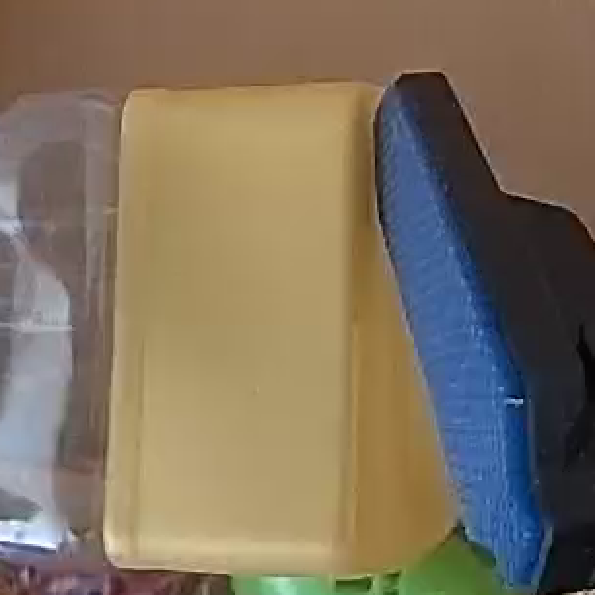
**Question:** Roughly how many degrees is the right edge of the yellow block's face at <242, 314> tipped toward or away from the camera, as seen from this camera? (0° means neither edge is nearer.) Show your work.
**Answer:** Normal (right, down, forward): x=-0.30, y=-0.12, z=-0.95
Result: 20° toward

